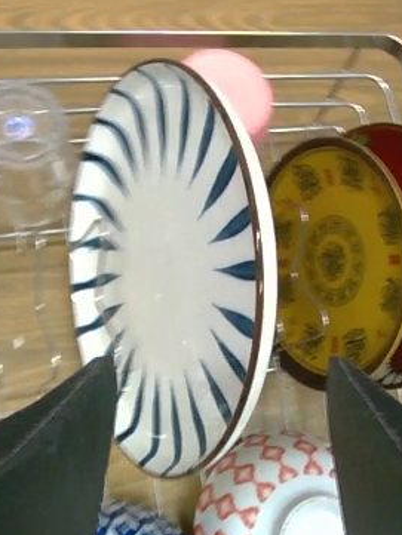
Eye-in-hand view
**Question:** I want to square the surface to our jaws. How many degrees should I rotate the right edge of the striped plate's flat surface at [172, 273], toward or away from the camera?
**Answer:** Turn it 55° away from the camera

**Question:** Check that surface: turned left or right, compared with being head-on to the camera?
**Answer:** Left

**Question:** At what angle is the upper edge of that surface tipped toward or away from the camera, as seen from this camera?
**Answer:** 4° toward

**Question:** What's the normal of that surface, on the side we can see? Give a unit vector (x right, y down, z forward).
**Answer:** (-0.86, 0.03, -0.51)

